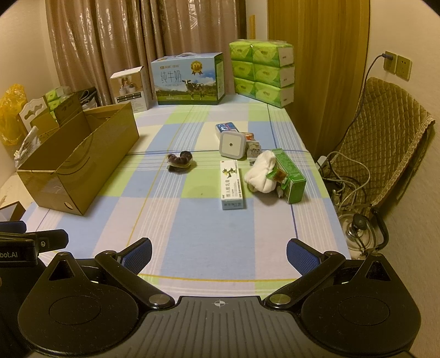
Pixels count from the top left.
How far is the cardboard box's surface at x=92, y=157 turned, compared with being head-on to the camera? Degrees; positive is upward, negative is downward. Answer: -1
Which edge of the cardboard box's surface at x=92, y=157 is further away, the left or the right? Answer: right
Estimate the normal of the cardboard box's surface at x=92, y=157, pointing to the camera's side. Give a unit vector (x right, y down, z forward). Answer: (0.99, 0.07, -0.13)
